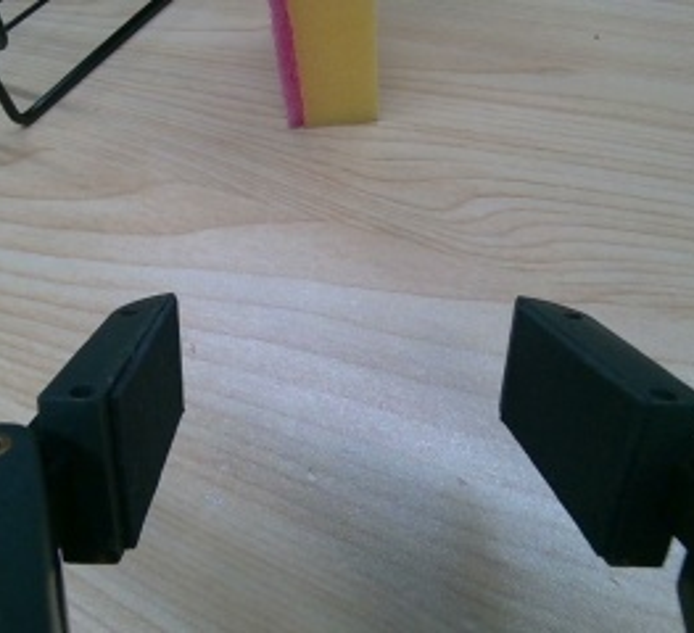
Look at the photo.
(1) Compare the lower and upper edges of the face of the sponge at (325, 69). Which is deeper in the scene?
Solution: lower
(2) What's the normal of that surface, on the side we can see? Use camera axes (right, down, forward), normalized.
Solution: x=0.03, y=0.84, z=-0.54
